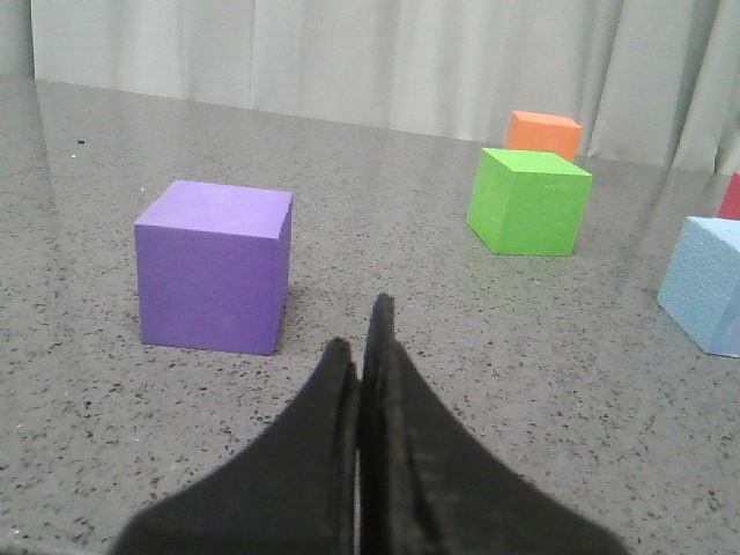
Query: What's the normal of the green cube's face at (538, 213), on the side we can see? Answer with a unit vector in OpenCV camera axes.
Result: (0.16, 0.46, -0.87)
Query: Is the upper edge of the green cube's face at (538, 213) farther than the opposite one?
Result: No.
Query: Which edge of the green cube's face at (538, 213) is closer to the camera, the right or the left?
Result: Left.
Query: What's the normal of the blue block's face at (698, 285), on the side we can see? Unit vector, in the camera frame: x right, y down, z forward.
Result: (-0.99, -0.10, -0.07)
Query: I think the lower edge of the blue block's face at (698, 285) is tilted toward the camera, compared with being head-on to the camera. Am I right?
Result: Yes.
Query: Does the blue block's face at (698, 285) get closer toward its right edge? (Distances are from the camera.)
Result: Yes.
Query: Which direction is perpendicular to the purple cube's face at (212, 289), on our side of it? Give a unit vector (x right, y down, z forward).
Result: (0.01, 0.44, -0.90)
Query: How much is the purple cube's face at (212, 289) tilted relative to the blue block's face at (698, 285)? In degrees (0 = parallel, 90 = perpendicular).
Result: 90 degrees.
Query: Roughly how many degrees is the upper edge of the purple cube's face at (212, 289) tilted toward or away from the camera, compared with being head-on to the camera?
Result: 28 degrees toward.
